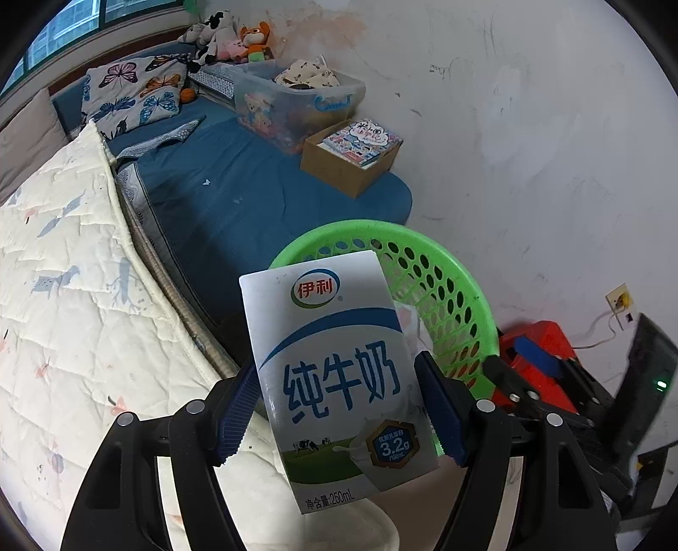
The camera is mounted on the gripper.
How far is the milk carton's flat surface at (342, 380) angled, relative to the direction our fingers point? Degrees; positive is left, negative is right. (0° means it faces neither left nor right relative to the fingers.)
-5
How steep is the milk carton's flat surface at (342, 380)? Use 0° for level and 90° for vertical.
10°
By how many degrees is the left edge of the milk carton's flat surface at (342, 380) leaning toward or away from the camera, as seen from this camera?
5° toward the camera
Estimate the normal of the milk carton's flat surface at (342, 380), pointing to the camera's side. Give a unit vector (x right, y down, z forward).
x=0.08, y=-0.40, z=-0.91
